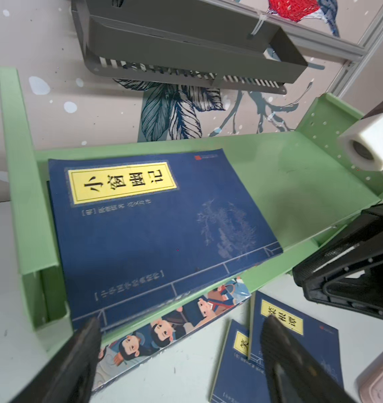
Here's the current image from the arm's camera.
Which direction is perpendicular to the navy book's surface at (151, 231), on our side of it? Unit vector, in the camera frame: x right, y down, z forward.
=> [0.36, -0.57, -0.74]
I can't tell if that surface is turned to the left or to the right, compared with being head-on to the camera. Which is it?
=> Right
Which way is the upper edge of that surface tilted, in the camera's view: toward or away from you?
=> Away
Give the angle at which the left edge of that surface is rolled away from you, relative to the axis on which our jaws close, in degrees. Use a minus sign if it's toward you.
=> -18
